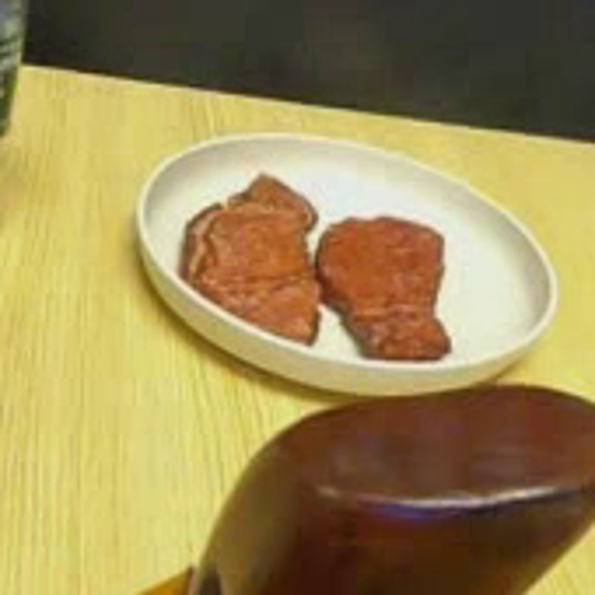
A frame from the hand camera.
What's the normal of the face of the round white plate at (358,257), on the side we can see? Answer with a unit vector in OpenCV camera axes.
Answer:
[0.23, -0.76, -0.61]
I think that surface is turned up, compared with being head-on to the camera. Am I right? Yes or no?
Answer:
yes
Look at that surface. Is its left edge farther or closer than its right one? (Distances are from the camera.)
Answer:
closer
